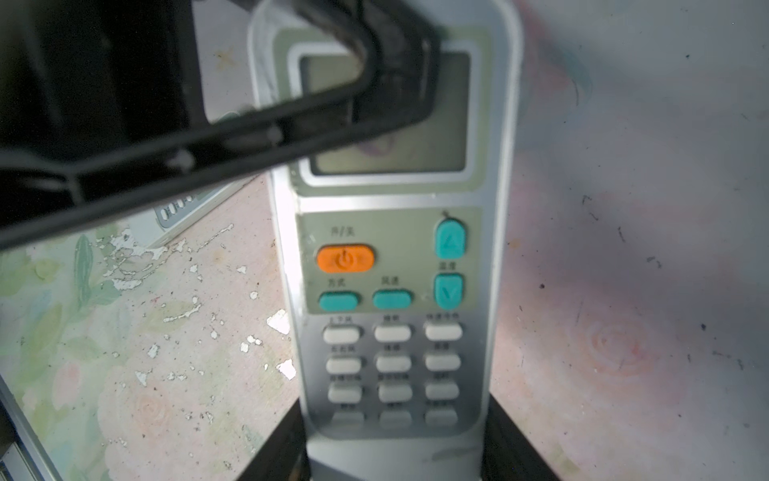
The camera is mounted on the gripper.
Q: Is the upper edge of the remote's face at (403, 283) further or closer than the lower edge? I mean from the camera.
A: closer
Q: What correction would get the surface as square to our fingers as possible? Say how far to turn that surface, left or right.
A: turn it 1 degree right
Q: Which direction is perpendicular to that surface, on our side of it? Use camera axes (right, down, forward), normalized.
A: (-0.03, 0.22, -0.97)
